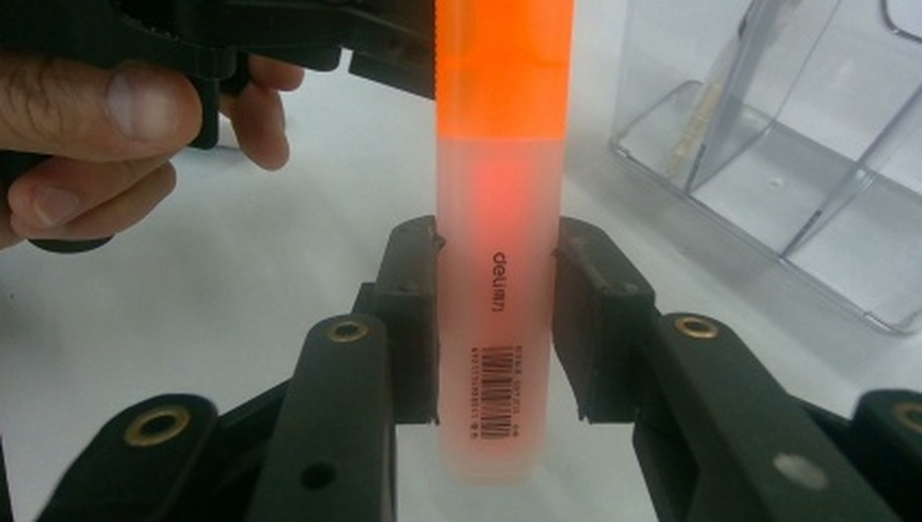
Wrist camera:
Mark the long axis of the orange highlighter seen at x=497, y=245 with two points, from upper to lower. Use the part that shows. x=506, y=0 and x=487, y=482
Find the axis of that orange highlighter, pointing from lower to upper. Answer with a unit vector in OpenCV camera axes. [0.02, -0.97, -0.22]
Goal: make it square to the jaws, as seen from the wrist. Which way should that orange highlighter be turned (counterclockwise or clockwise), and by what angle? turn it 1° counterclockwise
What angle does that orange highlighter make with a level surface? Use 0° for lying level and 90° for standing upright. 44°
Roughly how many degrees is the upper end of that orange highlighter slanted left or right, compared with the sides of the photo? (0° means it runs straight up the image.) 2° right
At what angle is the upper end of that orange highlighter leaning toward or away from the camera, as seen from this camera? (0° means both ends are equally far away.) 14° toward the camera
